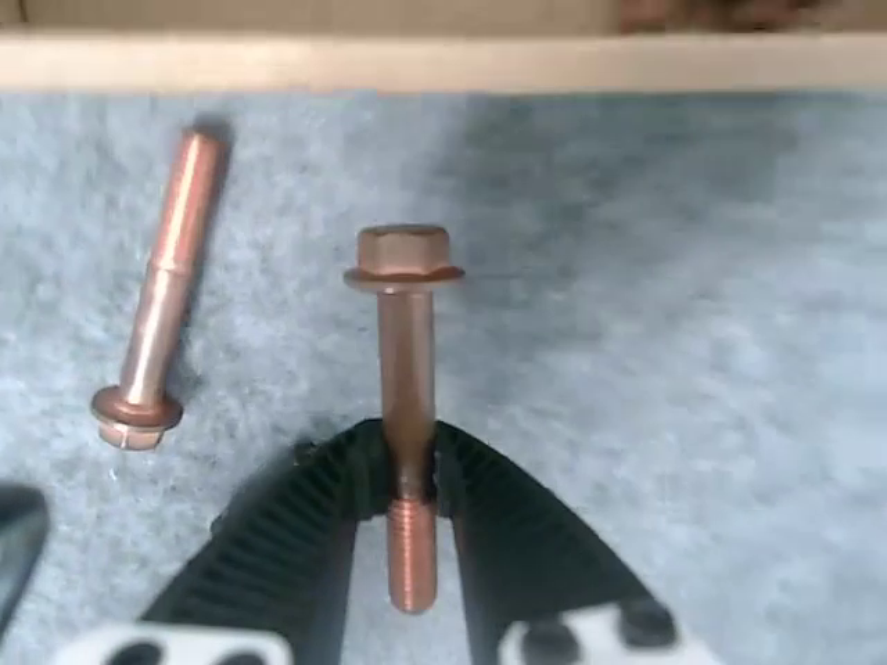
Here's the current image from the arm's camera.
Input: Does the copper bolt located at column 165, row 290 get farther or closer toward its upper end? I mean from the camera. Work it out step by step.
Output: Ends: upper column 205, row 135; lower column 124, row 448
Axis, lower to upper (right, down, forward): x=0.35, y=-0.90, z=-0.25
Result: Closer.
